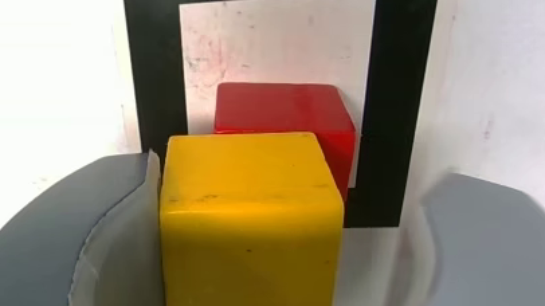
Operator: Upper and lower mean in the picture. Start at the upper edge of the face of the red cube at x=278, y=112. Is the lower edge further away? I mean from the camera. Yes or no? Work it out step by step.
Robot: Normal (right, down, forward): (0.07, -0.88, -0.46)
Result: no
